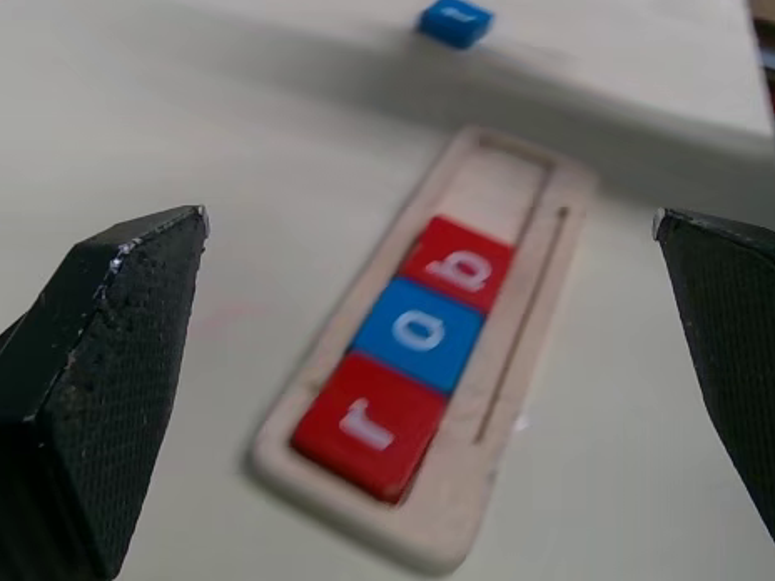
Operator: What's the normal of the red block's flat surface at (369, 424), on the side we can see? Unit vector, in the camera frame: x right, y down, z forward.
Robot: x=0.16, y=-0.62, z=-0.77
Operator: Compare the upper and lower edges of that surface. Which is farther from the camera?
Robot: upper
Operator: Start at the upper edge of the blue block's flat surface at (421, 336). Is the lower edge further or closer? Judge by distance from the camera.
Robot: closer
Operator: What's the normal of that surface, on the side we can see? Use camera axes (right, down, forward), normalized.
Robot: x=0.16, y=-0.62, z=-0.77
